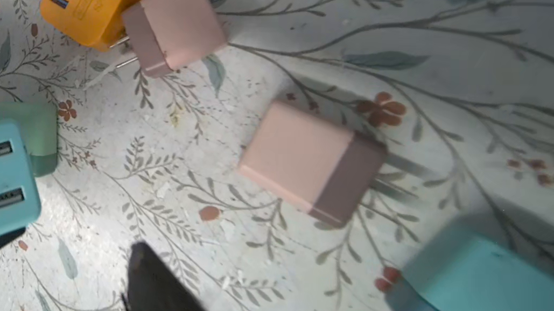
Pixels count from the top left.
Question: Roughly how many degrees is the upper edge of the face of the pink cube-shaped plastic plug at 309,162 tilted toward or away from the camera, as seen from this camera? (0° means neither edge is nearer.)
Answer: Toward the camera by 6°.

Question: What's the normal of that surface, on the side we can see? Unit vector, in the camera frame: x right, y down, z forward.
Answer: (-0.01, 0.10, -1.00)

